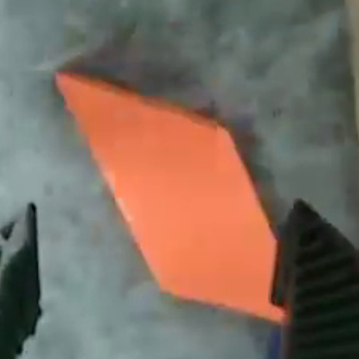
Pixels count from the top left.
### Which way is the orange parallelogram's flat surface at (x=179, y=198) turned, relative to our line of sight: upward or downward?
Downward.

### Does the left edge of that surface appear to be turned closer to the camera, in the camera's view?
Yes.

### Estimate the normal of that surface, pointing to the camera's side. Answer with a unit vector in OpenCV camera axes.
x=0.16, y=0.33, z=-0.93

